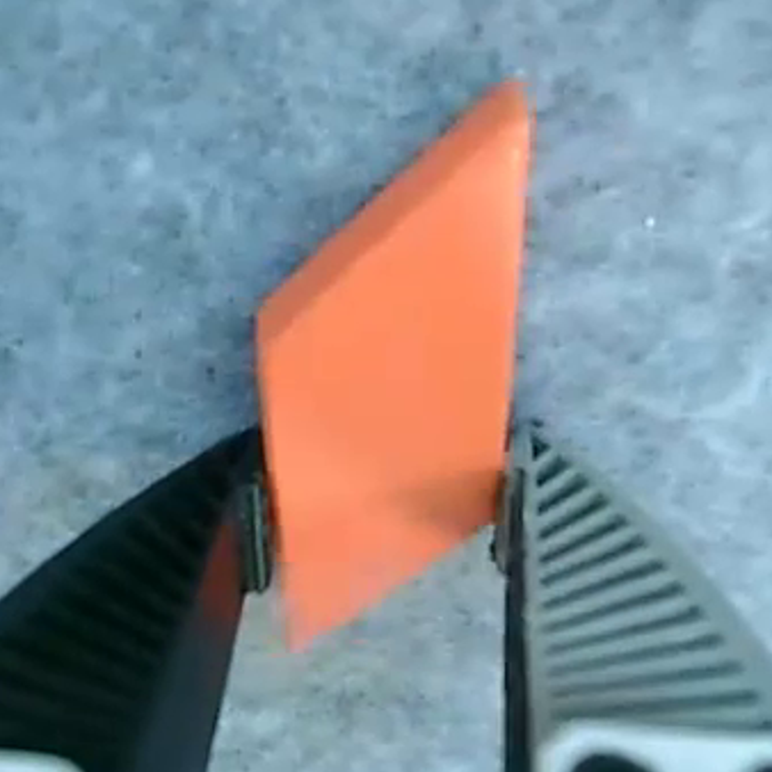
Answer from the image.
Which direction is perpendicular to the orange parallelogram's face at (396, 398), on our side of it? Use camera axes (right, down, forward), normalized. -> [0.07, 0.59, -0.80]
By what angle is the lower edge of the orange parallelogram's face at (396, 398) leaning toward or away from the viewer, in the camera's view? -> Away by 37 degrees.
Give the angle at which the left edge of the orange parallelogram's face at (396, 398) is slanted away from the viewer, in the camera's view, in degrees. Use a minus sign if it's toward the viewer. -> -6
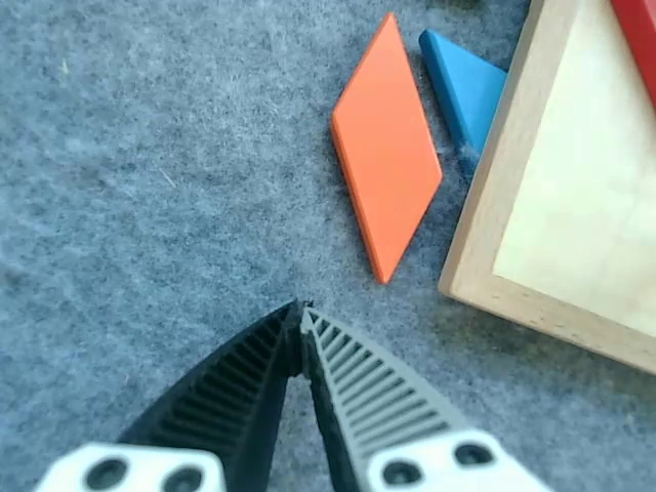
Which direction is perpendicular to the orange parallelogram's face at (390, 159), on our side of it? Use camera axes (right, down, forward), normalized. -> [0.11, -0.03, -0.99]
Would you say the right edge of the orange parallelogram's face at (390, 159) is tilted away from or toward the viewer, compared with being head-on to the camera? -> Away.
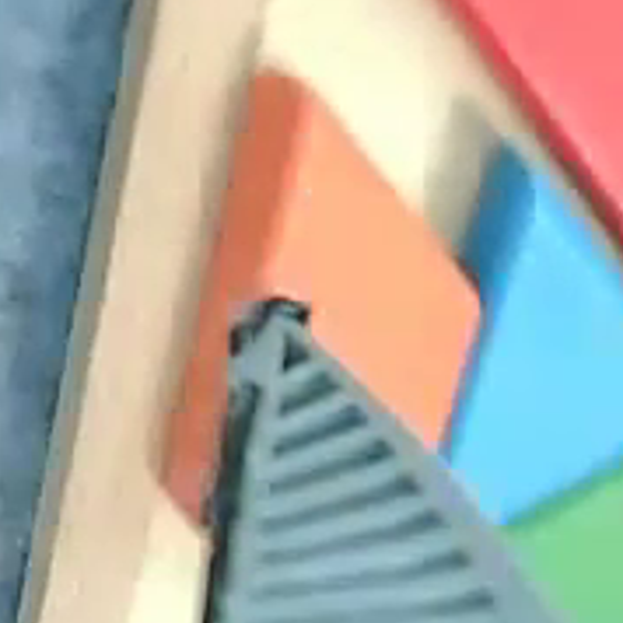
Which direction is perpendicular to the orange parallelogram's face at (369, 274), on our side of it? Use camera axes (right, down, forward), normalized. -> [0.45, 0.46, -0.77]
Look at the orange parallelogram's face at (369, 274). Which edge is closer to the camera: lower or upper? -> Upper.
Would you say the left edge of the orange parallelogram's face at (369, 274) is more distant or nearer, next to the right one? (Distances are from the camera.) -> Nearer.
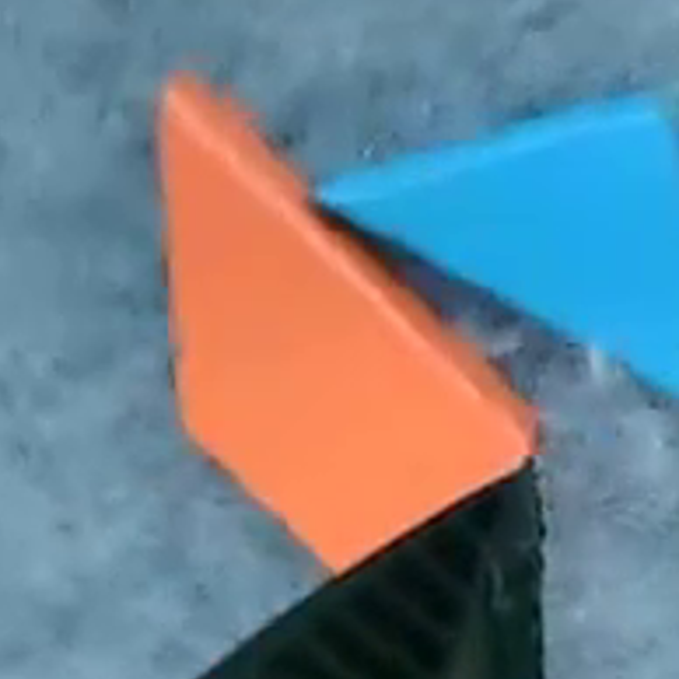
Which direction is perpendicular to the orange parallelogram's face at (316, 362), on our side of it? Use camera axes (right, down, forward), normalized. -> [-0.16, 0.28, -0.95]
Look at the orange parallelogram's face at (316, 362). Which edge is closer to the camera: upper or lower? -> Upper.
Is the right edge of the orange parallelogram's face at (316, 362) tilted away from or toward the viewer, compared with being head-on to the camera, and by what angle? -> Toward by 11 degrees.
